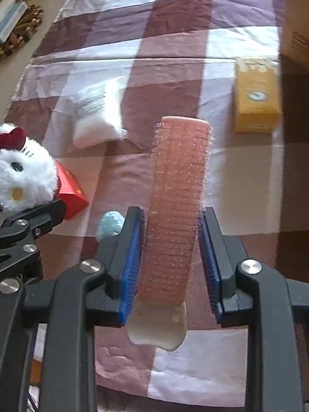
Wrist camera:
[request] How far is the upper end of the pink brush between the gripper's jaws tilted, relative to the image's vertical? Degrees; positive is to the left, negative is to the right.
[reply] -7
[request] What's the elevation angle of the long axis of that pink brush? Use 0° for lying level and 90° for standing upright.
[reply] 18°
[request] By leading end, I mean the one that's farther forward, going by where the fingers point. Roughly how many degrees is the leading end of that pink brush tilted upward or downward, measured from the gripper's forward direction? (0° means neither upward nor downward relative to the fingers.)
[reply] 69° upward
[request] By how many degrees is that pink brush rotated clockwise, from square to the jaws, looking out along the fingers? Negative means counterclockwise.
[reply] 7
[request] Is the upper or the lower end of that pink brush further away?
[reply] the lower end
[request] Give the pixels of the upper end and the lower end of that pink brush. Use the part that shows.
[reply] (184,117) and (156,350)
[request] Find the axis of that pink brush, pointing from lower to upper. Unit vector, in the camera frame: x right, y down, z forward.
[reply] x=0.11, y=-0.99, z=-0.13
